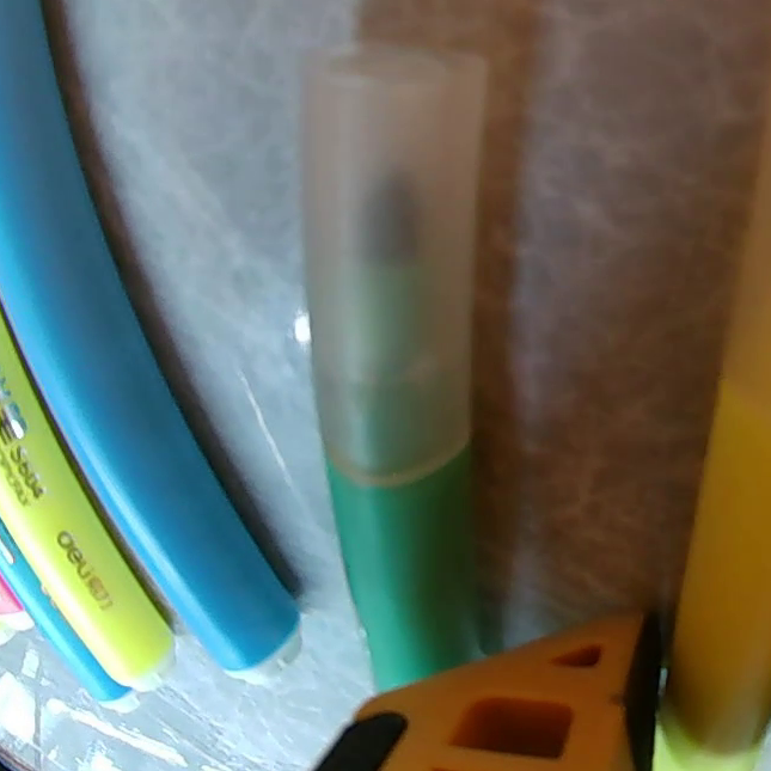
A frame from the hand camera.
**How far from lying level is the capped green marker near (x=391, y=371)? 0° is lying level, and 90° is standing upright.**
7 degrees

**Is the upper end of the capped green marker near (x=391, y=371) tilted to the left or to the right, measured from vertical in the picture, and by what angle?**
3 degrees left

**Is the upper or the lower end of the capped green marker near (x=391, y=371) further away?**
lower

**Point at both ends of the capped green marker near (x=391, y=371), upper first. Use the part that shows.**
(x=395, y=47) and (x=427, y=687)

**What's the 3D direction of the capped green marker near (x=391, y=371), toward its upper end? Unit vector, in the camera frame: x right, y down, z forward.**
x=-0.03, y=-0.90, z=-0.44

